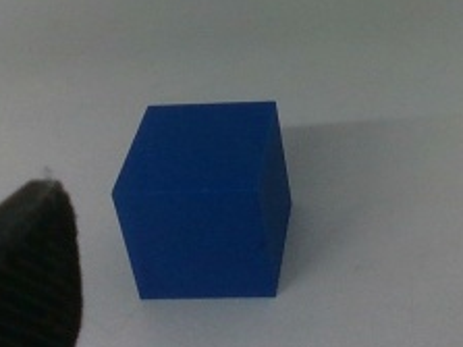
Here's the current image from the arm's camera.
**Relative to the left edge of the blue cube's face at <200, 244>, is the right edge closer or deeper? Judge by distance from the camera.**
Closer

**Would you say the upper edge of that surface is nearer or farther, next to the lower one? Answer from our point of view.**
Nearer

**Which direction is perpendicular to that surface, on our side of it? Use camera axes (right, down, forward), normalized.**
x=-0.10, y=0.67, z=-0.74

